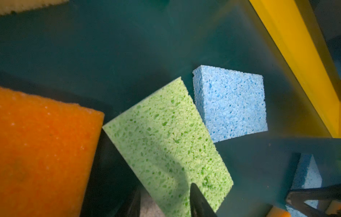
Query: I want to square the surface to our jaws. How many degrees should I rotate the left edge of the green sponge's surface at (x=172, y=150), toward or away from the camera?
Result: Turn it 25° away from the camera.
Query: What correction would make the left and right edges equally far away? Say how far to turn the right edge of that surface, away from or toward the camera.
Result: Turn it 30° toward the camera.
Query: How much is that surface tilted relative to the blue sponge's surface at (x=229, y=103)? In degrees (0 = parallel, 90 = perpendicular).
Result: 1°.
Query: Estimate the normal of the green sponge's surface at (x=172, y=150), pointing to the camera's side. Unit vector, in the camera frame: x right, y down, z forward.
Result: (0.48, -0.11, -0.87)
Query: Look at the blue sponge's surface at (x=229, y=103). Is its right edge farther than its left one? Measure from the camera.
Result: Yes.
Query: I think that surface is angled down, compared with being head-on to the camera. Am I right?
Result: No.
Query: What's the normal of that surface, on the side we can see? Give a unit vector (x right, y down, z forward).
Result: (0.48, -0.12, -0.87)
